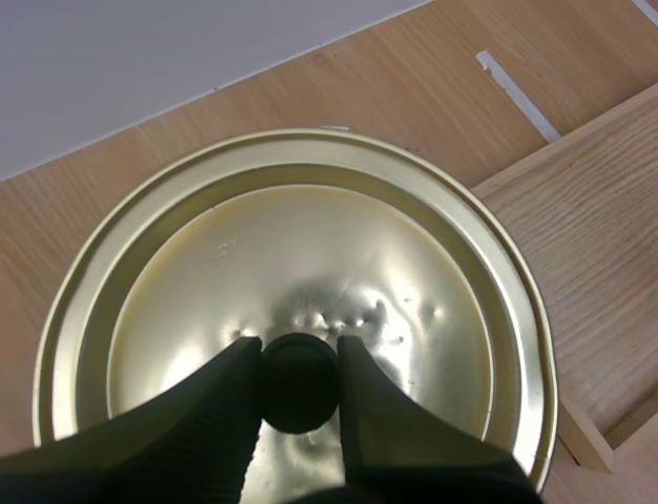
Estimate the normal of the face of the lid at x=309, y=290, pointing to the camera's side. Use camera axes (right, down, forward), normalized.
[0.01, -0.14, -0.99]
